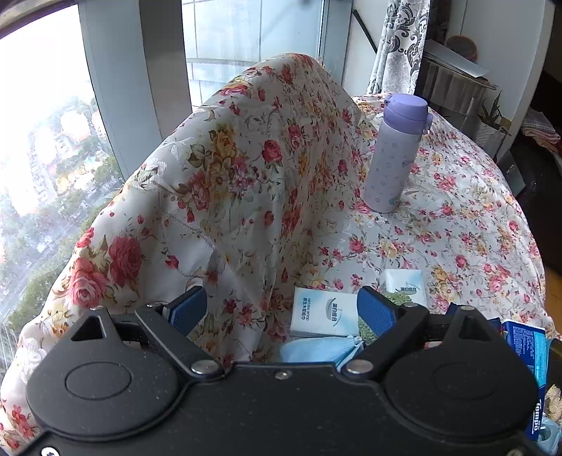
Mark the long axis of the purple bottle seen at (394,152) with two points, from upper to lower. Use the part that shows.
(410,94) and (375,210)
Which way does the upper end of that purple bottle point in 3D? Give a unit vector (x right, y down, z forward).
(0.02, -0.67, -0.74)
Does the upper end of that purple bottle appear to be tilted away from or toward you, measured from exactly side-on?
toward
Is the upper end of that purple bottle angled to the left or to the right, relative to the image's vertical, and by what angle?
right by 17°
